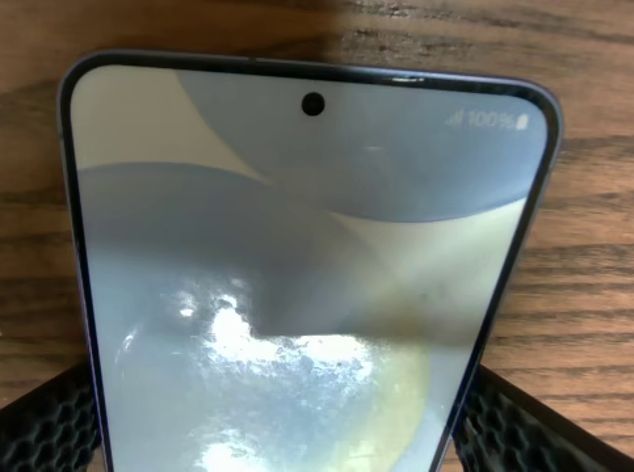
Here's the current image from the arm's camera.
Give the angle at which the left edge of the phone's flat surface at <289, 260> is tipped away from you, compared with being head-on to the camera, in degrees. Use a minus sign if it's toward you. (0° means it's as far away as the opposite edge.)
-4
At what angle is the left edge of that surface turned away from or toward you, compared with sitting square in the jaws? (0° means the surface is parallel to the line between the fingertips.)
Toward by 1 degree.
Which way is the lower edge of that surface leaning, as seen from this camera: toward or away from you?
Away.
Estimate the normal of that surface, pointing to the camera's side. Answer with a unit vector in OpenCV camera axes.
(0.12, 0.39, -0.91)
